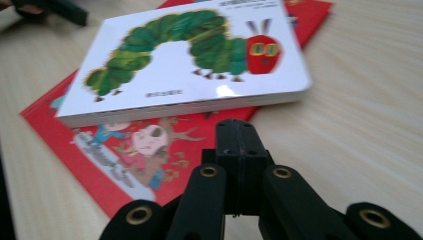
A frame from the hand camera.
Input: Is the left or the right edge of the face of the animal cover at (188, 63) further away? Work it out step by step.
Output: Normal (right, down, forward): (-0.16, -0.55, -0.82)
Result: The left edge
